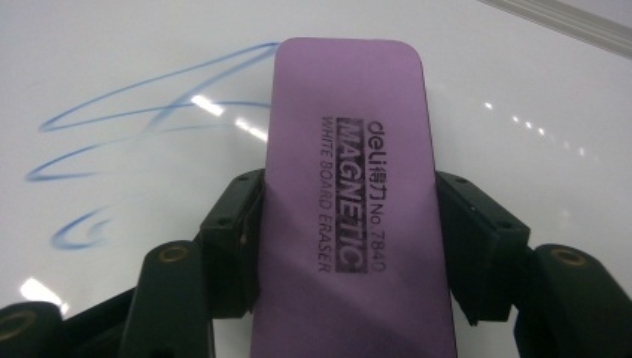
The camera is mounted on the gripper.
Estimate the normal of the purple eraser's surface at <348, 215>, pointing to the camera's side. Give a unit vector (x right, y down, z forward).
x=0.01, y=-0.30, z=-0.95
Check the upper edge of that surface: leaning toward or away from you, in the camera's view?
Away.
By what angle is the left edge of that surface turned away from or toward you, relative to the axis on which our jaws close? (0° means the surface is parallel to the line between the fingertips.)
0°.
